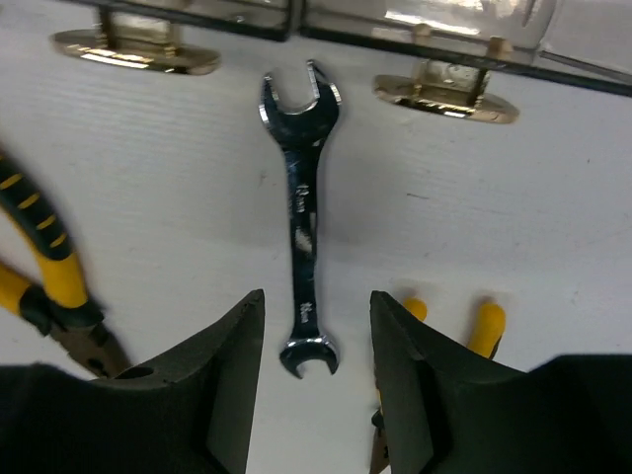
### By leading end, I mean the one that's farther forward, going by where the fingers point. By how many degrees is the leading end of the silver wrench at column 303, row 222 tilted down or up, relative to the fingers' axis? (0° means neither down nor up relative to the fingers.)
74 degrees up

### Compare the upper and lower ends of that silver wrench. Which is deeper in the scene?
lower

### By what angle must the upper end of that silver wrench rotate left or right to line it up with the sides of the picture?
turn it 1 degree right

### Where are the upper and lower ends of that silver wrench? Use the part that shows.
column 302, row 60 and column 305, row 378

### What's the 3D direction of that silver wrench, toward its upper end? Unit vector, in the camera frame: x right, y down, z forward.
(0.01, -0.85, -0.52)

